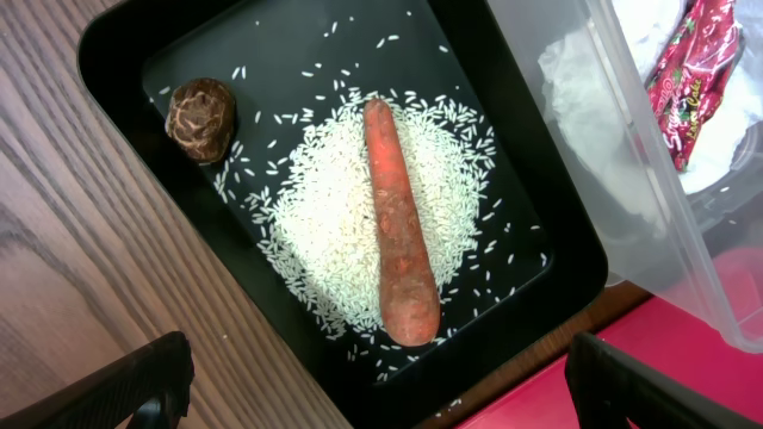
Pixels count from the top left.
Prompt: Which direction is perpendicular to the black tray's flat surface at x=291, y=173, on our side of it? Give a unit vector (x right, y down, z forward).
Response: [0.18, 0.17, -0.97]

